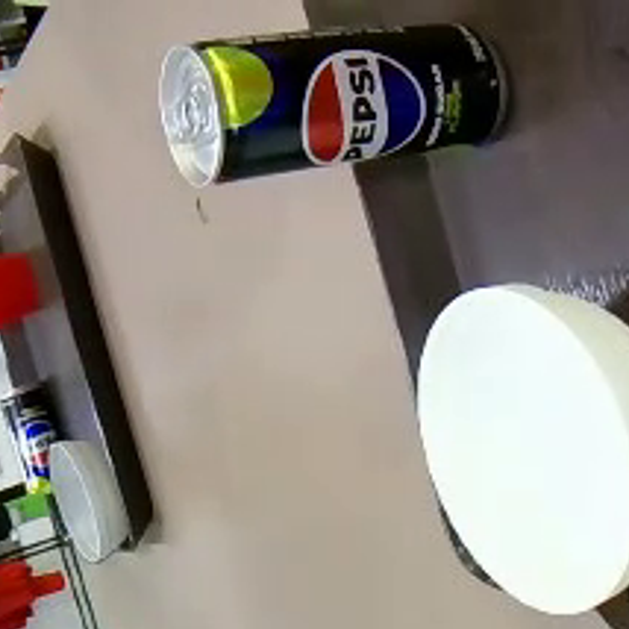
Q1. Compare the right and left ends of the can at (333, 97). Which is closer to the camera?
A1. the left end

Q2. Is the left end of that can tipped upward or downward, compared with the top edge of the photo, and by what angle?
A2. 6° downward

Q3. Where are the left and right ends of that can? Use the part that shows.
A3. (163, 121) and (505, 83)

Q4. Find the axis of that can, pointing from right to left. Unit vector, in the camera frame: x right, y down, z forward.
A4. x=-0.91, y=0.19, z=-0.36

